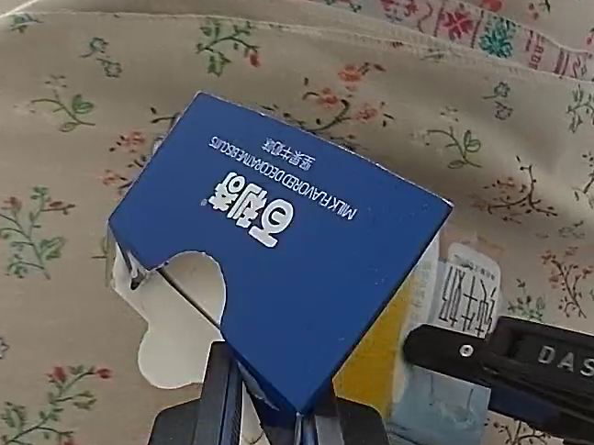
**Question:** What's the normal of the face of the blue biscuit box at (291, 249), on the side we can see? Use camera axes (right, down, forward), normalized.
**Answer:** [-0.41, -0.42, -0.81]

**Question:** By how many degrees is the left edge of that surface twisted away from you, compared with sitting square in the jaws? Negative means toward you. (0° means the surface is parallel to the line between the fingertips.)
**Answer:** 28

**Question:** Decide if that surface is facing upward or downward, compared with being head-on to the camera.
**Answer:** Up.

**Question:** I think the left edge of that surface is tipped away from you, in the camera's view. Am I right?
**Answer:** Yes.

